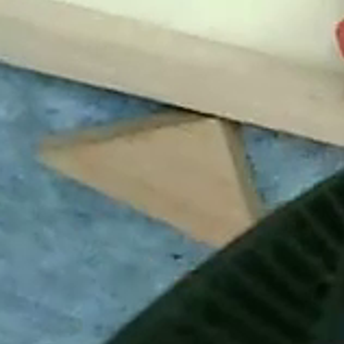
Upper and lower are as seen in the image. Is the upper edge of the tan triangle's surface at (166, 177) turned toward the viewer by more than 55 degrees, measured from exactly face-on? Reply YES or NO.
NO
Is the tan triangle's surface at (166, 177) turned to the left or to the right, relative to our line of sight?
Left
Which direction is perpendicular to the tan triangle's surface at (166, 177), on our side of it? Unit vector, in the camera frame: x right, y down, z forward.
[-0.23, 0.55, -0.81]
